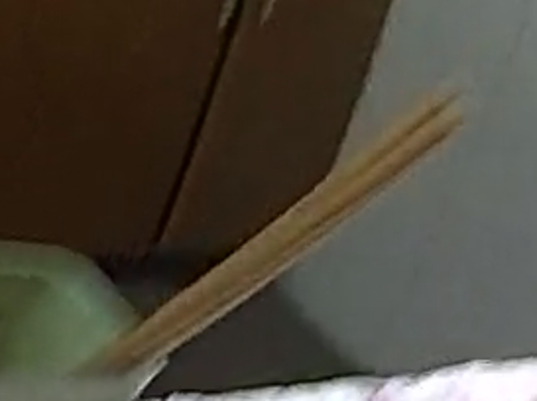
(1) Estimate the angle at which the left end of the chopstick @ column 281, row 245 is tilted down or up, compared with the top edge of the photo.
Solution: 38 degrees down
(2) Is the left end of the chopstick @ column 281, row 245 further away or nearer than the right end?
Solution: further away
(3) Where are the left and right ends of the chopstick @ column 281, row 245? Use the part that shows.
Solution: column 93, row 382 and column 460, row 96
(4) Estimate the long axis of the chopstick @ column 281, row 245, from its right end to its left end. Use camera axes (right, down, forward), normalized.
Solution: [-0.78, 0.58, 0.22]
